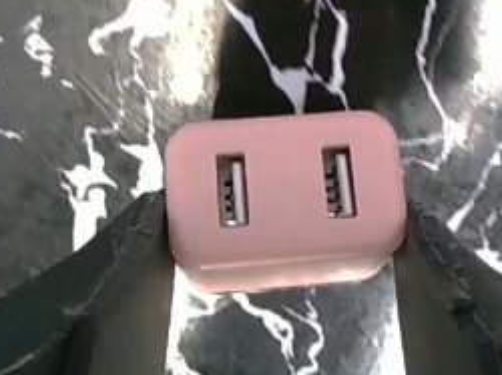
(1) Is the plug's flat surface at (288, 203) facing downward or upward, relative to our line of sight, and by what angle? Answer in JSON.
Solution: {"direction": "up", "degrees": 8}
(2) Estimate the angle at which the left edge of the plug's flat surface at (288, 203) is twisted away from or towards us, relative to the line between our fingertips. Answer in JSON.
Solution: {"direction": "none", "degrees": 0}
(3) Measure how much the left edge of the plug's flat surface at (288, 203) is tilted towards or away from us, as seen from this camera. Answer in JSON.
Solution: {"direction": "away", "degrees": 1}
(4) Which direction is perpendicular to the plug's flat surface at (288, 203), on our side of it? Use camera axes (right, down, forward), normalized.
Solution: x=-0.05, y=-0.16, z=-0.99
